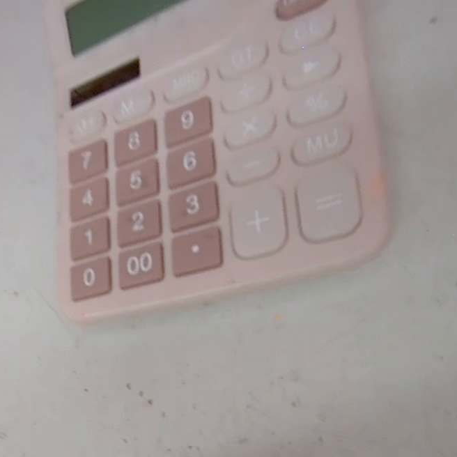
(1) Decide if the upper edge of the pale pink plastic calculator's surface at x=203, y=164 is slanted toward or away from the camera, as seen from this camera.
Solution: Away
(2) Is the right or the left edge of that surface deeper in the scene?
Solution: Left
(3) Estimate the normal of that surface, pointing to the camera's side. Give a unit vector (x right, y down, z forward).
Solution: [-0.18, -0.46, -0.87]
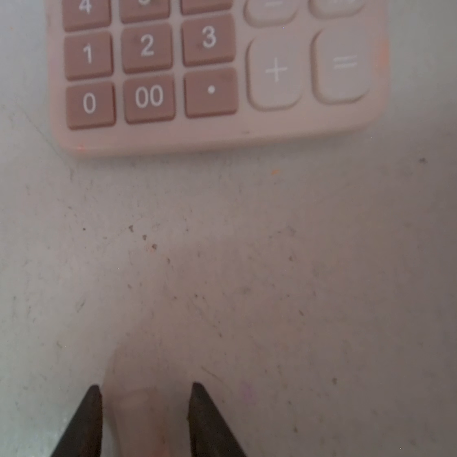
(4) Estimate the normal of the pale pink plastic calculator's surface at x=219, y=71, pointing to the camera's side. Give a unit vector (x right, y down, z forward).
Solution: [0.21, -0.04, -0.98]
